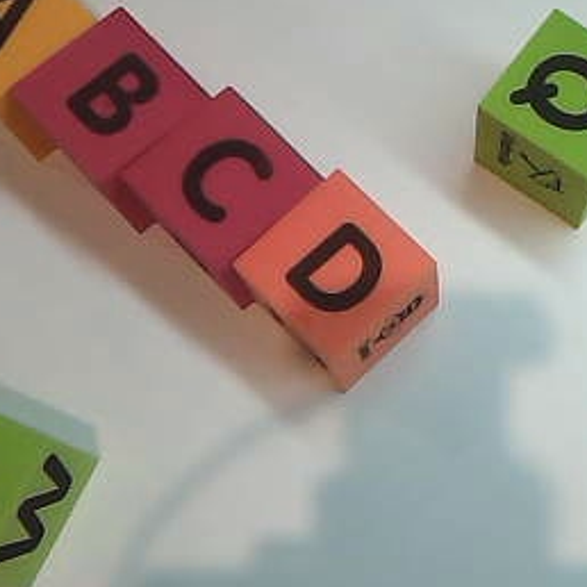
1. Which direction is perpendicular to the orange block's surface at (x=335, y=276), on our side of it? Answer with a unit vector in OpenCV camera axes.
[-0.15, -0.27, -0.95]
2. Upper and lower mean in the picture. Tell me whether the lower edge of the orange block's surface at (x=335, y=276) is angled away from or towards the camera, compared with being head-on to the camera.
Towards.
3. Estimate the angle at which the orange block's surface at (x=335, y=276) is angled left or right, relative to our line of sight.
7° left.
